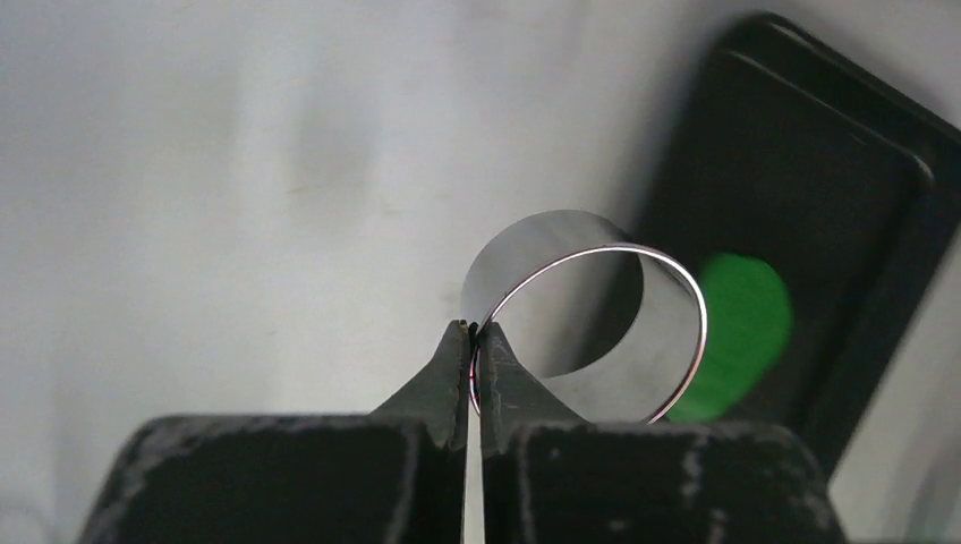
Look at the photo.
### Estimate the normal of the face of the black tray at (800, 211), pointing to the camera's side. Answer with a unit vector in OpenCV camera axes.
(0.25, 0.24, -0.94)

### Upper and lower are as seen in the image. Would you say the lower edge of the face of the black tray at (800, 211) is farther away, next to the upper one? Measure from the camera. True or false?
True

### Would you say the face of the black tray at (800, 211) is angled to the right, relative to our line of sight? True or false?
True

